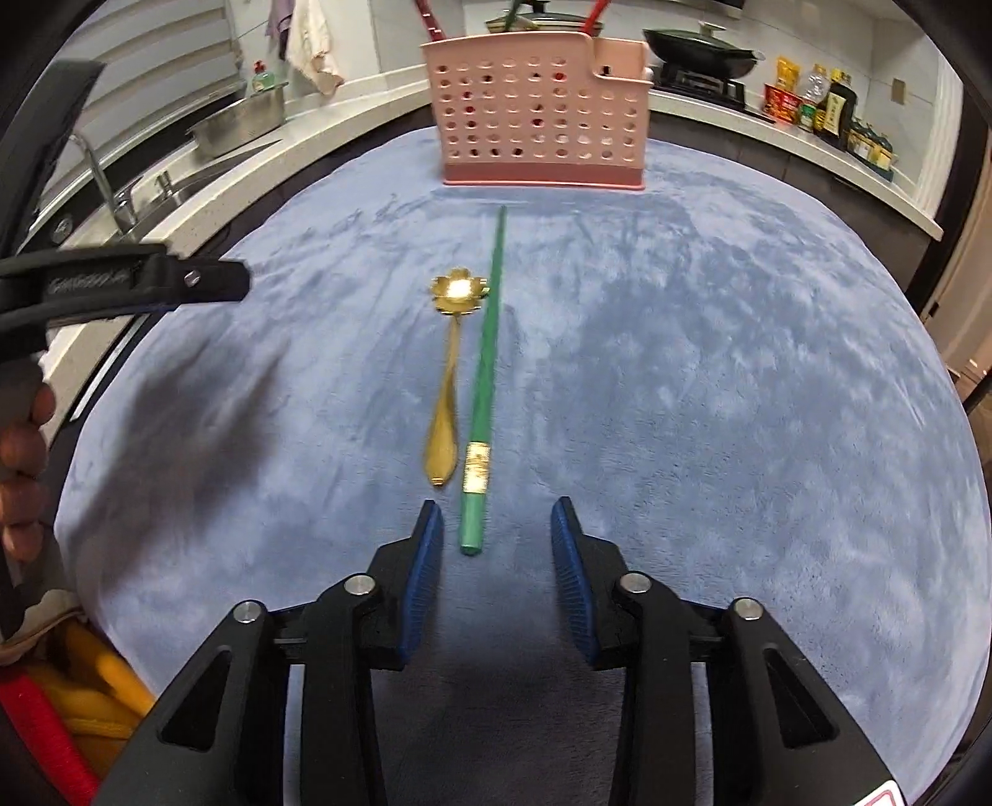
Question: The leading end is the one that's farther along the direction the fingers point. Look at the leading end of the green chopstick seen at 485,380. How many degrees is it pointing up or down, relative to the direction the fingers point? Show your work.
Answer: Ends: upper 503,206; lower 469,554
Axis, lower to upper (right, down, forward): [0.05, -0.79, 0.60]
Fingers: [0.00, -0.22, 0.98]
Result: 40 degrees up

